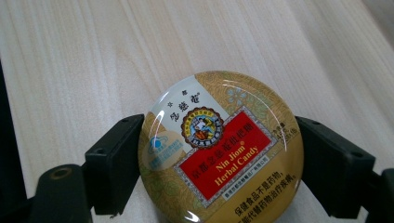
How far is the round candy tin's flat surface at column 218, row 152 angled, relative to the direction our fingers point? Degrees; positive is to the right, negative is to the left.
-2

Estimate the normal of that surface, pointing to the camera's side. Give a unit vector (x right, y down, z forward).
[-0.02, -0.21, -0.98]

